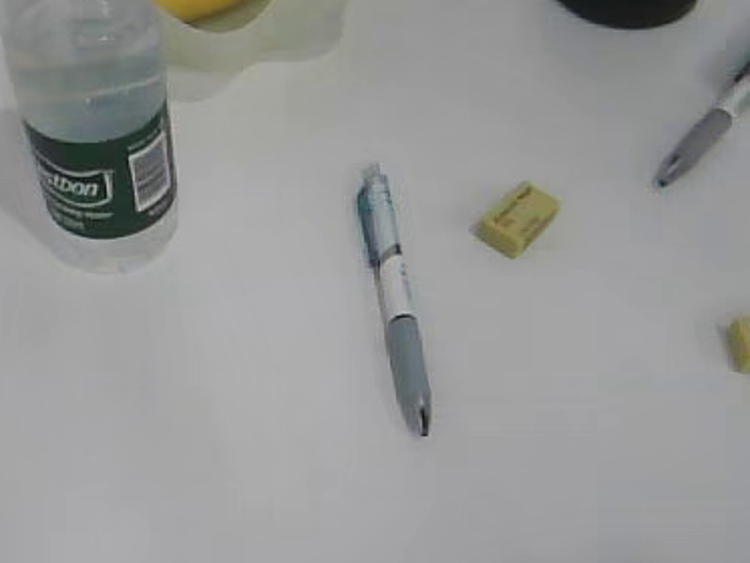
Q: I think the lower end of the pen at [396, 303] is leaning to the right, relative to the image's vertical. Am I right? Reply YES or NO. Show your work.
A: Ends: lower [422, 436]; upper [369, 166]
Result: YES
